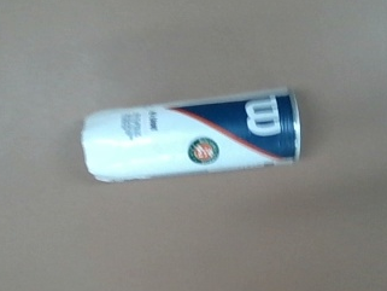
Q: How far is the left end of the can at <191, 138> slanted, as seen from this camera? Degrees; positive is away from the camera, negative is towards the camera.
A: 3
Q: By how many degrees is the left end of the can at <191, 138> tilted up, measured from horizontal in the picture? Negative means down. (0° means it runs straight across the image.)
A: -7
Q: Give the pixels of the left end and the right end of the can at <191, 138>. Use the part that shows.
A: <83, 152> and <299, 125>
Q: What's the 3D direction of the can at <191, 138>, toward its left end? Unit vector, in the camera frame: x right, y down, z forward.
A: x=-0.99, y=0.12, z=0.05
